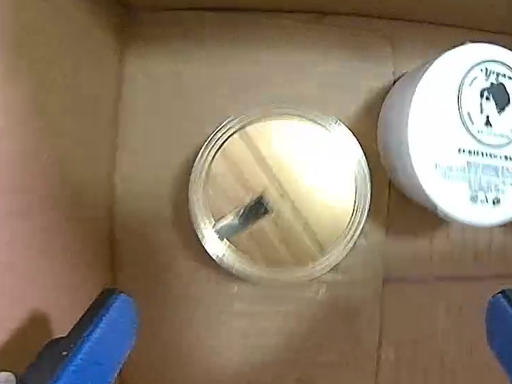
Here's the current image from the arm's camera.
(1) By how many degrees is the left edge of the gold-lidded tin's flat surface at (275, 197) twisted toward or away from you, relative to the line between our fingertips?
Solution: Toward me by 4 degrees.
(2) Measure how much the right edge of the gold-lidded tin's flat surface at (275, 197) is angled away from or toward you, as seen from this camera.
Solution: 0 degrees.
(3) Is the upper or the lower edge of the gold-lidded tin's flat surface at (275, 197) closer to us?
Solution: The upper edge.
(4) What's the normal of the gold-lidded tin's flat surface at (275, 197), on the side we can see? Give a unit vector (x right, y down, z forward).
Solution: x=-0.05, y=0.13, z=-0.99
